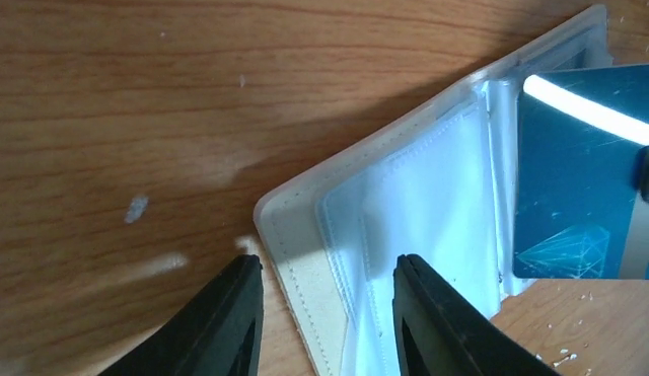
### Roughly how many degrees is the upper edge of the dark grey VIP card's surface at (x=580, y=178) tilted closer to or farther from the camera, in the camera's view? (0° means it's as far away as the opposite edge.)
closer by 29°

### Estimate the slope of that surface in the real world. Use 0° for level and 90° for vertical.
46°

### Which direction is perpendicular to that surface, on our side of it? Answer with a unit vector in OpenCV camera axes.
[-0.23, 0.49, -0.84]

